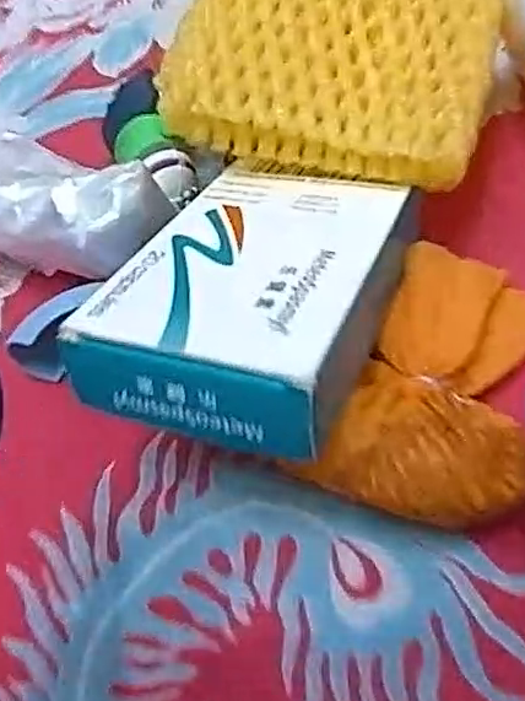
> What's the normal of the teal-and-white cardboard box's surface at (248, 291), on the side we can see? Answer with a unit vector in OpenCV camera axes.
[-0.07, -0.77, -0.64]
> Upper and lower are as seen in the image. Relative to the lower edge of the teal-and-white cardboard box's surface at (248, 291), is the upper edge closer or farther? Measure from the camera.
farther
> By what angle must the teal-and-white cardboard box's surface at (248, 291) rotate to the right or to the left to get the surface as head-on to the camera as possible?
turn it 7° right
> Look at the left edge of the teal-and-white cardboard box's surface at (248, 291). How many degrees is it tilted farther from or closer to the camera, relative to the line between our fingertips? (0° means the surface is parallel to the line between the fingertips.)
4° farther
